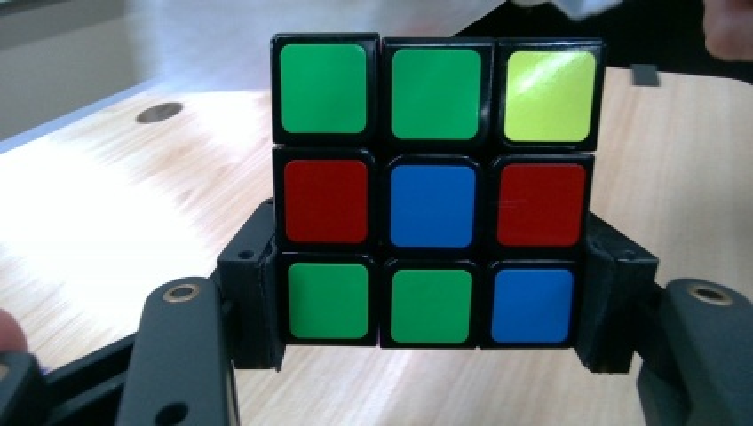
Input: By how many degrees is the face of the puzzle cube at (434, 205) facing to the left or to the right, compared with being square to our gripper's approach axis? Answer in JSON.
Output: {"direction": "left", "degrees": 2}
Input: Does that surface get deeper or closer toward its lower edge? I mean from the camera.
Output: Deeper
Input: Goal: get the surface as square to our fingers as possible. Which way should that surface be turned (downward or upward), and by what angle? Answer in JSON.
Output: {"turn": "down", "degrees": 8}
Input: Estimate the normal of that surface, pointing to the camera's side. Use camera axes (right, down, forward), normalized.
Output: (-0.03, 0.16, -0.99)
